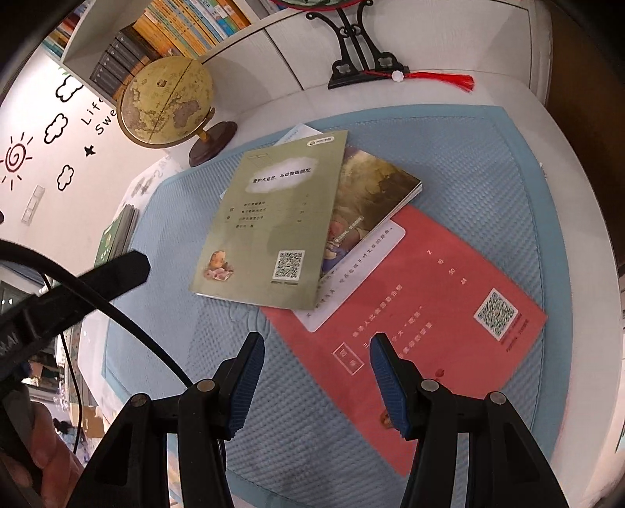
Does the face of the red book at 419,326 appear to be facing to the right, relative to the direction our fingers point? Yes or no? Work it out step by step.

Normal (right, down, forward): [-0.41, -0.39, -0.83]
Fingers: [0.01, -0.17, 0.99]
Result: No

